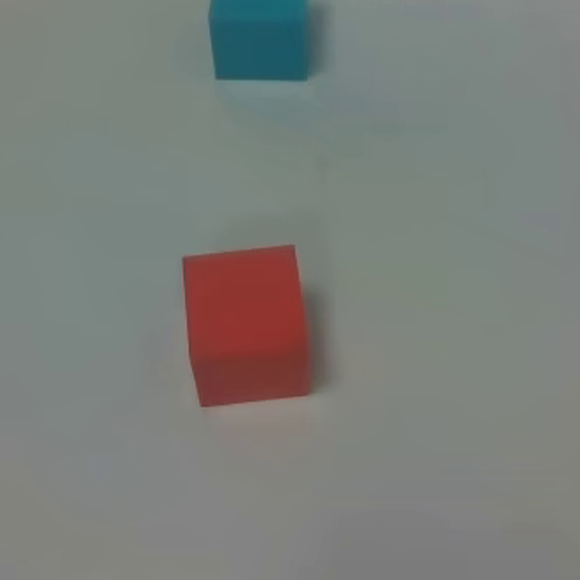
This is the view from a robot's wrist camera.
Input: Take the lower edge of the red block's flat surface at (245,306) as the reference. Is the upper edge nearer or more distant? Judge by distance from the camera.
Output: More distant.
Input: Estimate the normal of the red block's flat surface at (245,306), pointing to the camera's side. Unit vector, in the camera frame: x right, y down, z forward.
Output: [0.01, -0.47, -0.88]
